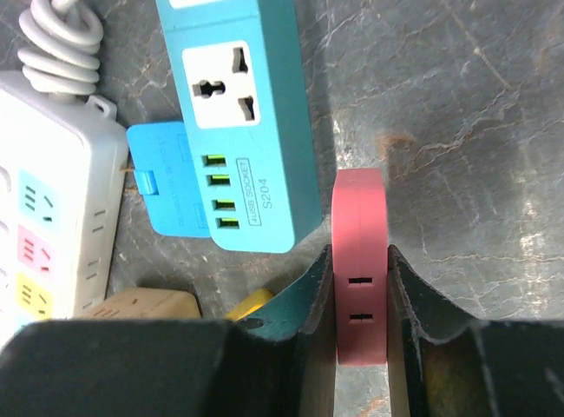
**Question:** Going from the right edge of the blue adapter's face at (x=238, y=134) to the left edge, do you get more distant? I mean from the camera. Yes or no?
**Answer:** Yes.

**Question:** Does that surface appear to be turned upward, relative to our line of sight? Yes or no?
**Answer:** No.

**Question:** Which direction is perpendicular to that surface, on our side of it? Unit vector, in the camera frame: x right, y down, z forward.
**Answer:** x=-0.48, y=0.32, z=-0.82

